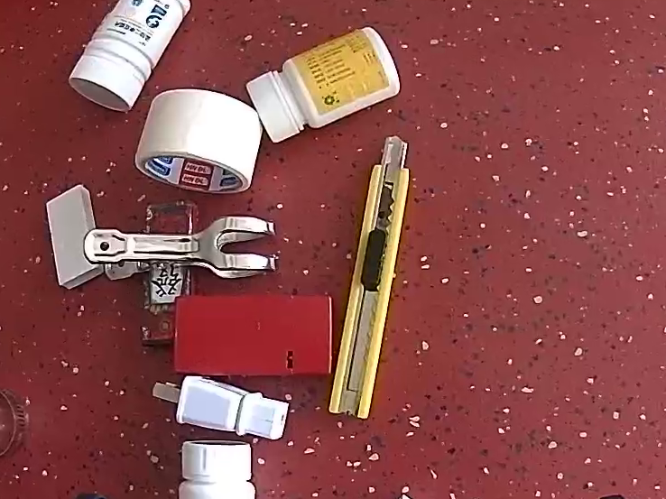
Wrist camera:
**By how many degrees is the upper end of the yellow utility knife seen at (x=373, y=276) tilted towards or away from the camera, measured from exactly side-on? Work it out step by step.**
Ends: upper (x=397, y=137); lower (x=348, y=415)
Axis, lower to upper (right, down, forward): (0.18, -0.96, 0.23)
Result: Away from the camera by 12°

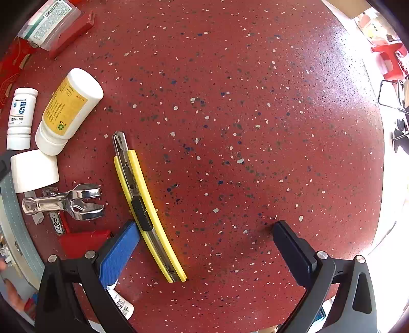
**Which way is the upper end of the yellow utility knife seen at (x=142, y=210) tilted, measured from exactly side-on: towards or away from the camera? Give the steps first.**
Ends: upper (x=117, y=131); lower (x=179, y=283)
Axis, lower to upper (right, down, forward): (-0.27, -0.95, -0.12)
Result: Towards the camera

